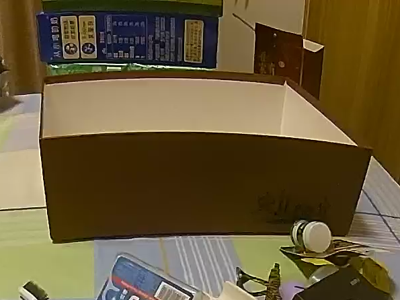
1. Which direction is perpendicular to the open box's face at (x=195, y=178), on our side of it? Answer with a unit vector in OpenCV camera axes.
(0.23, 0.43, -0.87)
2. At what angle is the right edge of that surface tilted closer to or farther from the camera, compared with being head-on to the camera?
14 deg farther from the camera
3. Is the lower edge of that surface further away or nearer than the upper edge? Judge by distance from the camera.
further away
